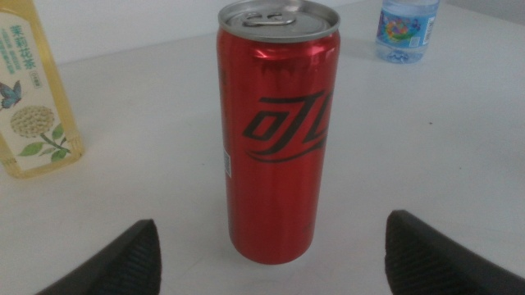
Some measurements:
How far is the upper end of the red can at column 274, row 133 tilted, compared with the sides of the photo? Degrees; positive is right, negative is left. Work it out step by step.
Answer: Ends: upper column 279, row 0; lower column 269, row 263
Result: 2
